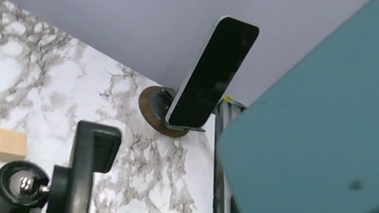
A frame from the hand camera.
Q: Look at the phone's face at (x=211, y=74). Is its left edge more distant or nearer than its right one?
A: Nearer.
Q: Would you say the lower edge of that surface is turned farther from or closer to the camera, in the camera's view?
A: Farther from the camera.
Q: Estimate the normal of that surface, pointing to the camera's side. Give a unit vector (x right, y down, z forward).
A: x=0.43, y=0.56, z=-0.71
